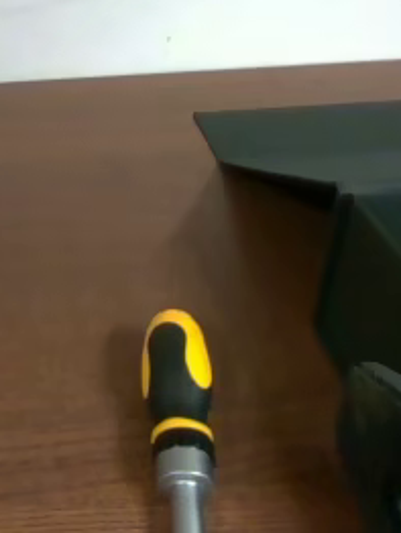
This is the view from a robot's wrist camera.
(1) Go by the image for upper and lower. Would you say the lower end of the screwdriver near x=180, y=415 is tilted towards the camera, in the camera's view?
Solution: yes
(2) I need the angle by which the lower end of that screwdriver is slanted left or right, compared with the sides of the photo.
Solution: right by 5°
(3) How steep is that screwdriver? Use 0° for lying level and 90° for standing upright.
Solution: 8°
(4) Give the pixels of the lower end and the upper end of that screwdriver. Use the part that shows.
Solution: x=191, y=532 and x=170, y=309
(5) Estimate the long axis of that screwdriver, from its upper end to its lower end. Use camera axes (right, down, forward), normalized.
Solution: x=0.10, y=0.73, z=-0.67
